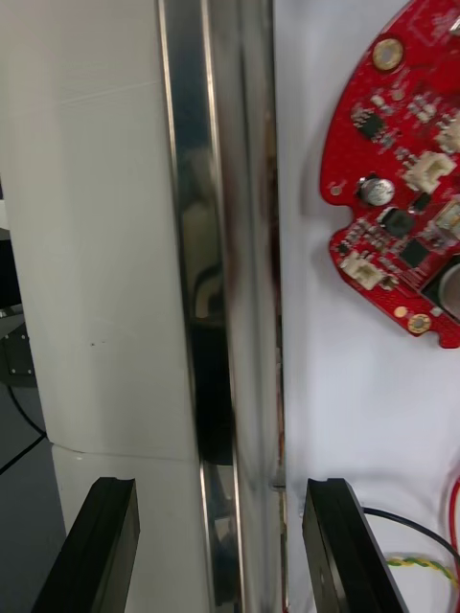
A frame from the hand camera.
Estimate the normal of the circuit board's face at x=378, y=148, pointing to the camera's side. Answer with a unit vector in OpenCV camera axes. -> (-0.03, 0.35, -0.94)
